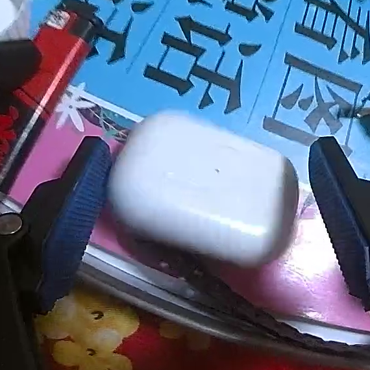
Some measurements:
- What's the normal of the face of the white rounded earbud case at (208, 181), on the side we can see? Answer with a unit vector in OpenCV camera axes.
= (0.16, -0.36, -0.92)
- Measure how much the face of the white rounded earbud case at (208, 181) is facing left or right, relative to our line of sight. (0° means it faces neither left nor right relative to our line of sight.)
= Right by 13 degrees
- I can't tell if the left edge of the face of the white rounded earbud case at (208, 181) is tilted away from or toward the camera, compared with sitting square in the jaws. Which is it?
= Toward the camera
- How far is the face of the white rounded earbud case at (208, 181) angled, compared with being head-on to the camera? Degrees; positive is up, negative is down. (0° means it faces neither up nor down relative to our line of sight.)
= 22
